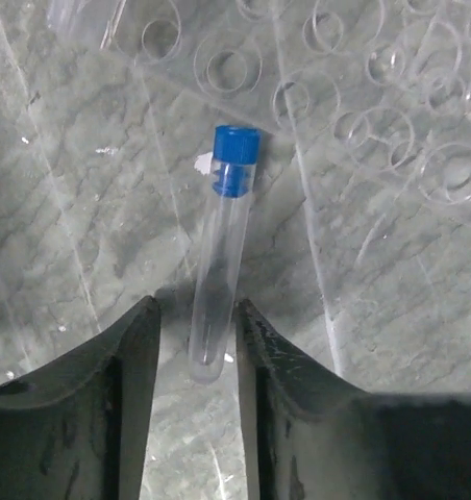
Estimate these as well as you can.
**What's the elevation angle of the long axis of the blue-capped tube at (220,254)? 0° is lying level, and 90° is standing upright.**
3°

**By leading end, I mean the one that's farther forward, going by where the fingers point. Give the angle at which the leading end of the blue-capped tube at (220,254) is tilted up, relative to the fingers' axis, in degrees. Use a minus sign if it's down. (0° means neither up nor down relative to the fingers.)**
62

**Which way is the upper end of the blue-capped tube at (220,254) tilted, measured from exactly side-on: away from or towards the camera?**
towards

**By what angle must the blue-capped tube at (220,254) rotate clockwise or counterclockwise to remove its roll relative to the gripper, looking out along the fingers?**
turn it 7° counterclockwise

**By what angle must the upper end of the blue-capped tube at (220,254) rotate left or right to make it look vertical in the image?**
turn it 8° left

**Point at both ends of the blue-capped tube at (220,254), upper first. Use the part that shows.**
(238,126) and (202,383)

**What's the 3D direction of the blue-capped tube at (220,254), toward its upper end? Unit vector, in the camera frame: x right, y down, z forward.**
[0.14, -0.91, -0.38]

